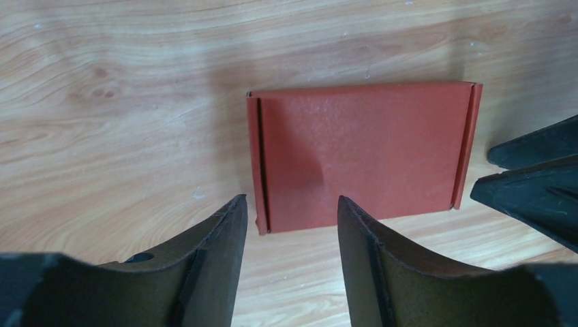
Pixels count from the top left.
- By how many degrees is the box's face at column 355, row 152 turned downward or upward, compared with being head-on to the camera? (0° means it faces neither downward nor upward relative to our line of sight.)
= down by 20°
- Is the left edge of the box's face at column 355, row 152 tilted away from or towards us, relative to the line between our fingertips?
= towards
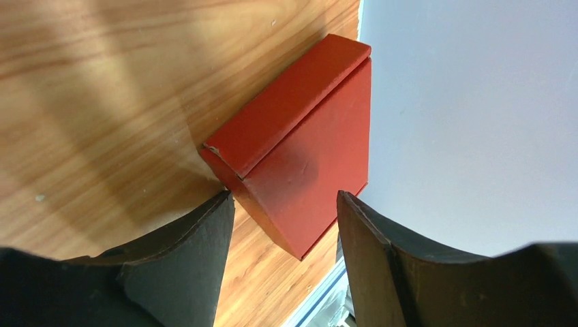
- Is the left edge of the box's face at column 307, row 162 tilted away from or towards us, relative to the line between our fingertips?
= towards
